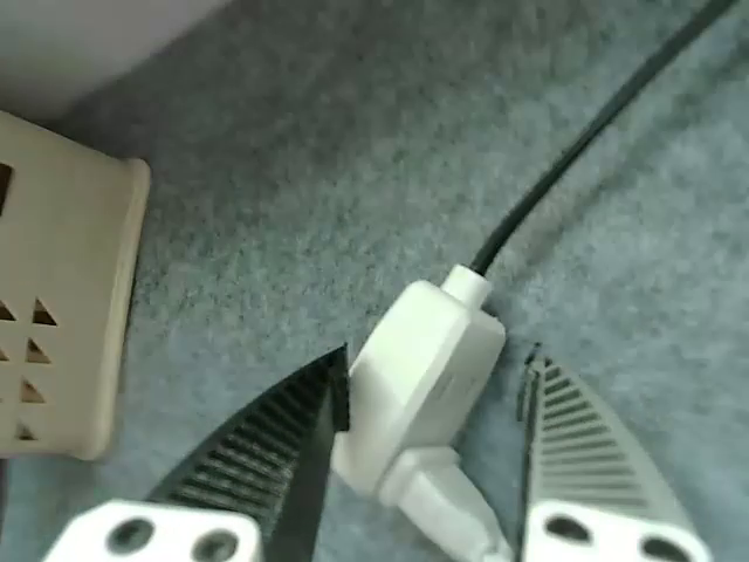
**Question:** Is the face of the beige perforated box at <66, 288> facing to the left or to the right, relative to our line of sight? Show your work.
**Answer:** Normal (right, down, forward): (0.84, 0.01, -0.55)
Result: To the right

